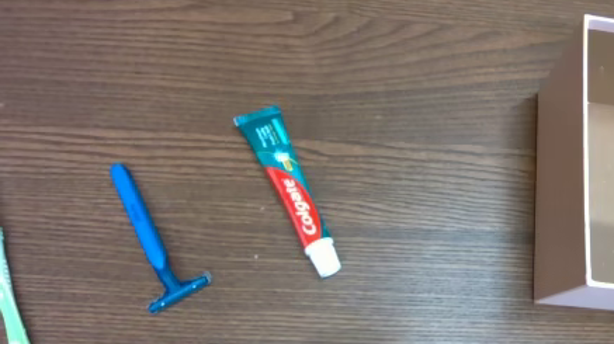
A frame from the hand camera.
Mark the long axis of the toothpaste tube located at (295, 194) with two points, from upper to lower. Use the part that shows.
(257, 110) and (332, 274)
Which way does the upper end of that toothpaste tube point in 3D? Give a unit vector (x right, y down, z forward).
[-0.36, -0.81, 0.47]
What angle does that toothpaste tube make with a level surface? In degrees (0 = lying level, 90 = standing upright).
5°
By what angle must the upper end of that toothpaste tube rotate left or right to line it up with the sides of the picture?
turn it 24° right
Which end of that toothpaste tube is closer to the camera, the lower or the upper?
the lower end
